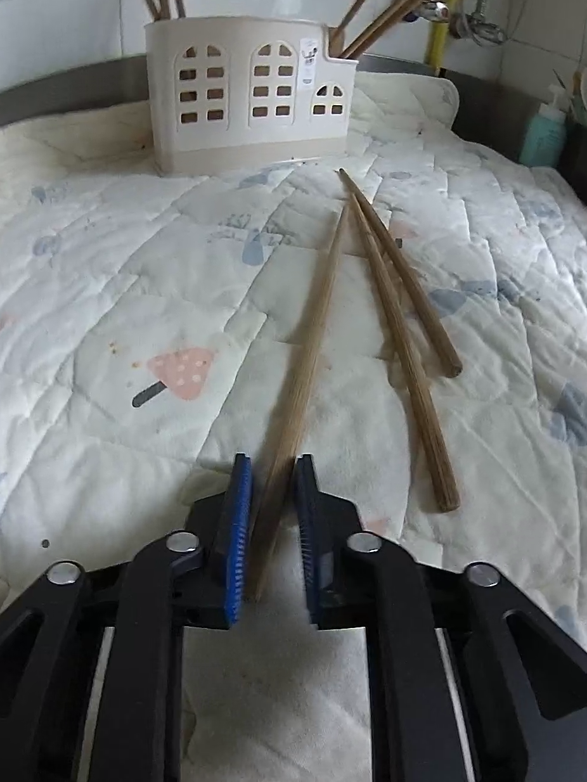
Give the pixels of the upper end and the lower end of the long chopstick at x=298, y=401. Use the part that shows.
x=344, y=199 and x=245, y=599
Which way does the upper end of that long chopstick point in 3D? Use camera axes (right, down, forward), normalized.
(0.20, -0.76, 0.62)
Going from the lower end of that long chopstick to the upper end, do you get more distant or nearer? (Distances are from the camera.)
more distant
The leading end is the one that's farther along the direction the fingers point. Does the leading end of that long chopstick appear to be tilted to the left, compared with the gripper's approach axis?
no
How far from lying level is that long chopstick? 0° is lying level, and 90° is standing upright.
0 degrees
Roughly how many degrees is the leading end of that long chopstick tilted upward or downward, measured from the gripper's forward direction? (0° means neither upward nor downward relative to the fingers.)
up by 33 degrees
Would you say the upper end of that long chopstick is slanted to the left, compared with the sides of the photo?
no
